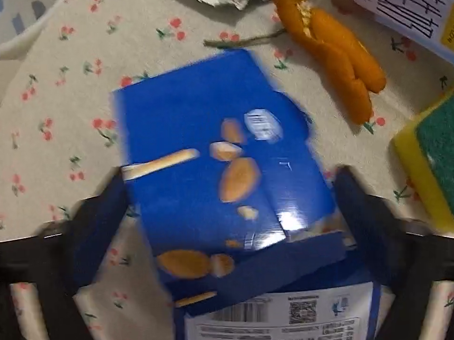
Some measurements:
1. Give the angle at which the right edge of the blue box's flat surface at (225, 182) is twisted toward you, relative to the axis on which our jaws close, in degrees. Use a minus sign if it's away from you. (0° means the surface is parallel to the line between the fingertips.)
2
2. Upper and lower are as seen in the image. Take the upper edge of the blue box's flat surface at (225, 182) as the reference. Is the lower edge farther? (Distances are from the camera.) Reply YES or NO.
NO
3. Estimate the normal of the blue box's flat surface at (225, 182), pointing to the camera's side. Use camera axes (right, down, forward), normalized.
x=-0.06, y=-0.35, z=-0.93
